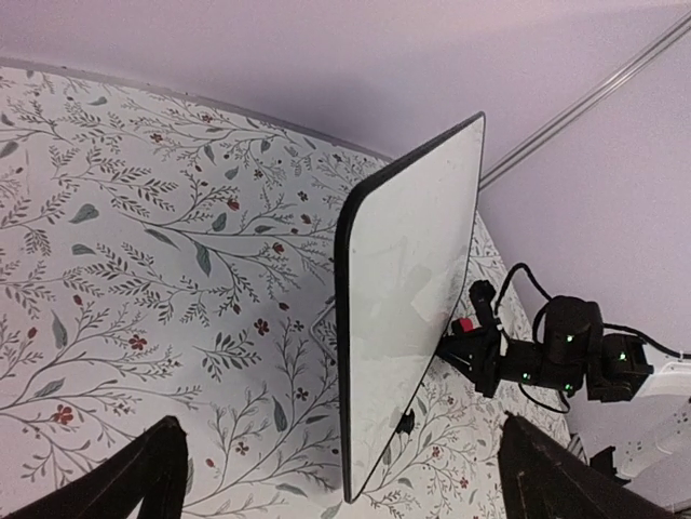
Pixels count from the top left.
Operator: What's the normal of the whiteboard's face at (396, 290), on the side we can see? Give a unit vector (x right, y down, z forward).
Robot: (0.88, 0.21, -0.42)
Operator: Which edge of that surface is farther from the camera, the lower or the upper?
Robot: Lower.
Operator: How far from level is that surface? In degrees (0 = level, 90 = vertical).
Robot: 45°.
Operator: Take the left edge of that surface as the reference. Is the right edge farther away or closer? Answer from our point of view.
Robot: Farther away.
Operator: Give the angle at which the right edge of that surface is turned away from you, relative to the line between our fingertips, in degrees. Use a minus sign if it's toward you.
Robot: 62
